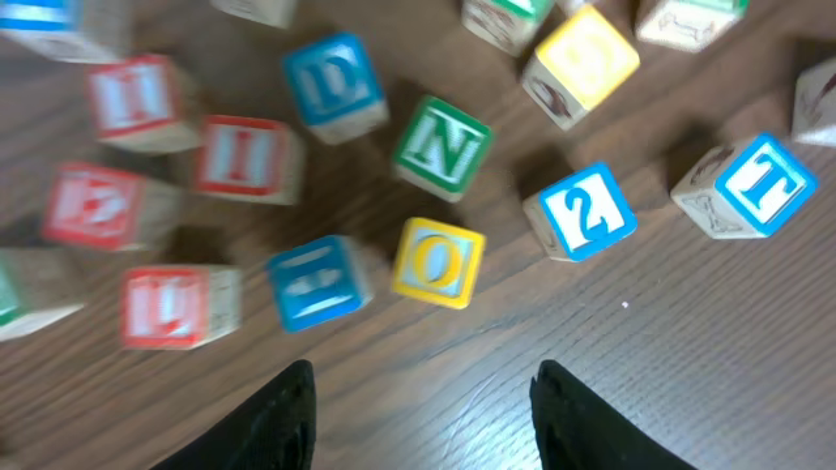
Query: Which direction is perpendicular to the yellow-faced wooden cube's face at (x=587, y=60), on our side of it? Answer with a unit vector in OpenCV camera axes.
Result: [0.00, -0.01, -1.00]
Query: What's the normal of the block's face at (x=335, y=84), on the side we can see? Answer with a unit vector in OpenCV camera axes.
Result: [-0.02, -0.05, -1.00]
